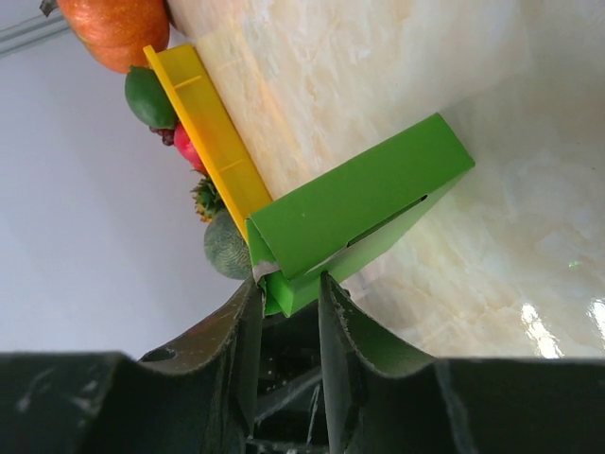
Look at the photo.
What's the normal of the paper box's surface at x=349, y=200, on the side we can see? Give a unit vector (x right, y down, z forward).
x=0.07, y=-0.25, z=-0.97

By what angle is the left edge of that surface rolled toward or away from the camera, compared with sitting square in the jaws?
toward by 3 degrees

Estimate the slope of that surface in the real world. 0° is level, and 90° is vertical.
89 degrees

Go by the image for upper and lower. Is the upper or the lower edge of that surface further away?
upper

